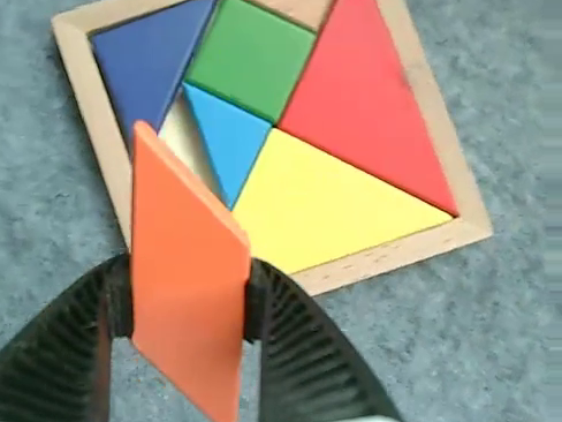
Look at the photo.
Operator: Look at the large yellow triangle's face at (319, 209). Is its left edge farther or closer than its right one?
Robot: Closer.
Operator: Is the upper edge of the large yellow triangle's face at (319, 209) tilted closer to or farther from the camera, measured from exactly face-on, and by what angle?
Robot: 0 deg.
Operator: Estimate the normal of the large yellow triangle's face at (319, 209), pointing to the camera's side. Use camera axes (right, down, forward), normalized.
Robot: x=0.15, y=0.00, z=-0.99
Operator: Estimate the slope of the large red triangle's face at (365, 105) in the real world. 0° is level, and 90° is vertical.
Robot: 1 deg.
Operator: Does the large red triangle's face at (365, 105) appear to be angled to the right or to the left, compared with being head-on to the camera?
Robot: Right.
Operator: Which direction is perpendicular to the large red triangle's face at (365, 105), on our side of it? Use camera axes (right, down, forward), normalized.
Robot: x=0.17, y=-0.02, z=-0.99
